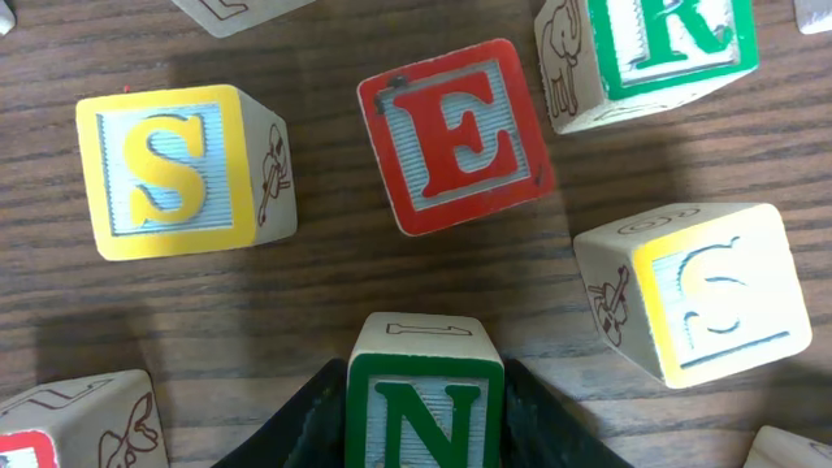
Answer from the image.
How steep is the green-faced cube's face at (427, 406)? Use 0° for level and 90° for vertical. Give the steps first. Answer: Normal (right, down, forward): (0.01, 0.00, -1.00)
Up: (0.01, 0.06, -1.00)
Result: 4°
